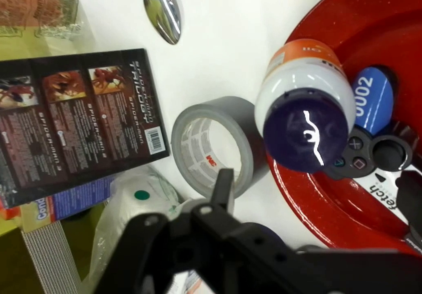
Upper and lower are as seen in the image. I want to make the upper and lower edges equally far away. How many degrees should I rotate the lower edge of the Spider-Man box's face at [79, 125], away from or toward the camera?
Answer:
Turn it 3° toward the camera
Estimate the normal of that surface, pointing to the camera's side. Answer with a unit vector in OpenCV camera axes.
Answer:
[0.49, 0.11, -0.87]
